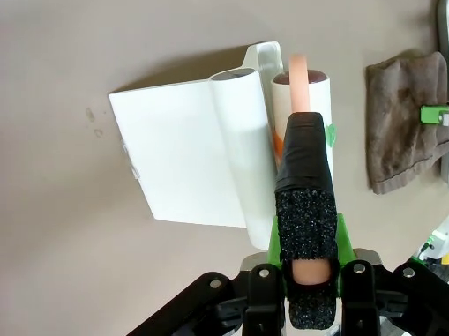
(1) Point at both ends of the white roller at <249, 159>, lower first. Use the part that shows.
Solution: <267, 248> and <234, 69>
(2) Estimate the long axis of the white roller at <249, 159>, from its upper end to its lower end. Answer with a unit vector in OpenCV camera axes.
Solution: (0.19, 0.86, 0.47)
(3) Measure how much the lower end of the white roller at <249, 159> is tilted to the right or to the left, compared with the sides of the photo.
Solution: 10° right
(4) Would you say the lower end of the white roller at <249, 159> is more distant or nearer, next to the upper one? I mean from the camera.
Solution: more distant
